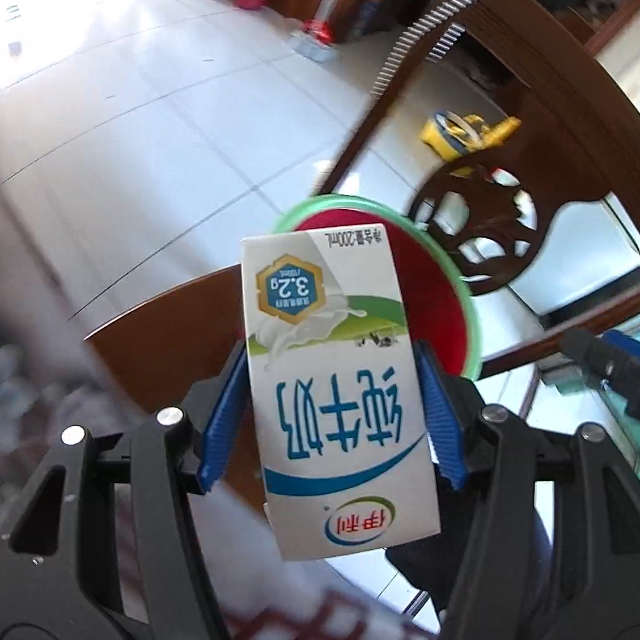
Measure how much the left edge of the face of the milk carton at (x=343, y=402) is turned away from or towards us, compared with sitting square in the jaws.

Towards by 5 degrees

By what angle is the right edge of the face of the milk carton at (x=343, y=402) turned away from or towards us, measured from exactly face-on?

Away by 8 degrees

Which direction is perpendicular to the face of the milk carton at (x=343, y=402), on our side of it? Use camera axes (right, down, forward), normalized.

x=0.07, y=-0.26, z=-0.96

